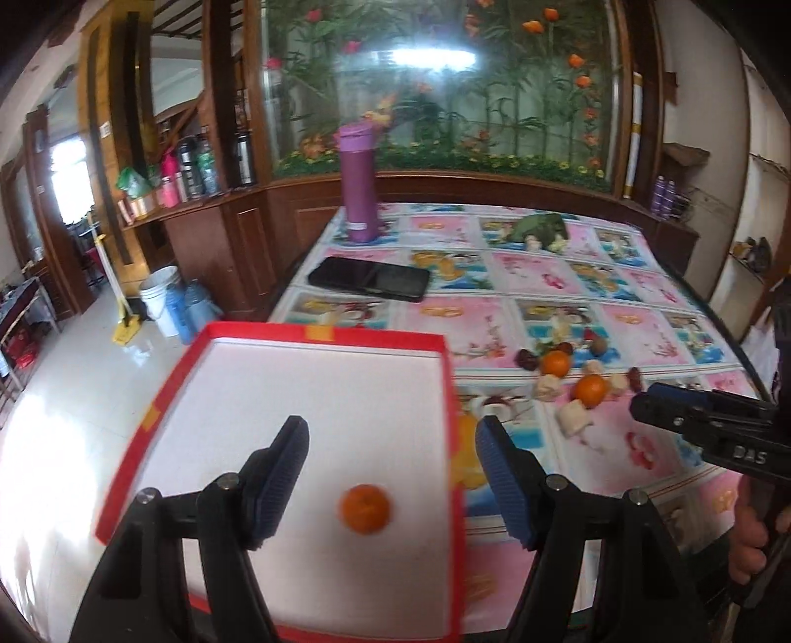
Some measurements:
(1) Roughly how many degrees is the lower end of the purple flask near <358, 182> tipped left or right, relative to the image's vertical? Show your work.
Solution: Ends: lower <363, 243>; upper <354, 122>
Result: right by 4 degrees
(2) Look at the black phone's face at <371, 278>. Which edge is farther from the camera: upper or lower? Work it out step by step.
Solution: Normal (right, down, forward): [0.02, -0.77, -0.64]
Result: the upper edge
